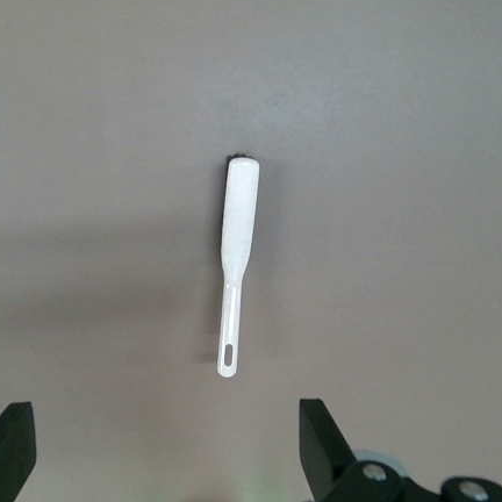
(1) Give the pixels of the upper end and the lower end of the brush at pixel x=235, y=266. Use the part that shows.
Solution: x=245, y=156 and x=225, y=377
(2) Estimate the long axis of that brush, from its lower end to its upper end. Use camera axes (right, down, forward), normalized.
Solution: [0.10, -0.97, -0.21]
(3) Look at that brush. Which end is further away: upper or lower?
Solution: lower
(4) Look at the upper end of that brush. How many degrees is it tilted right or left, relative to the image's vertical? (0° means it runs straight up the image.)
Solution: right by 5°
